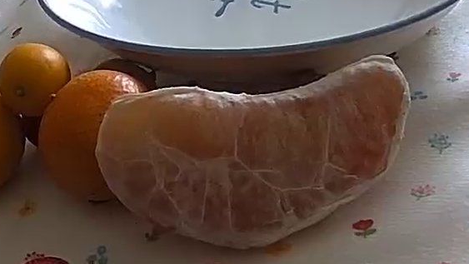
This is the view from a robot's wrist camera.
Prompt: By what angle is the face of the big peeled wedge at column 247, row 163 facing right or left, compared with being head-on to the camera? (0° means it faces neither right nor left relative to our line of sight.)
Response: 11° right

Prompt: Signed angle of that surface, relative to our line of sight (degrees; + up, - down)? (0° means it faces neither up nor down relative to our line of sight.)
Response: -4

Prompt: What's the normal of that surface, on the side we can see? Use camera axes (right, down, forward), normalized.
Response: x=0.16, y=0.02, z=-0.99

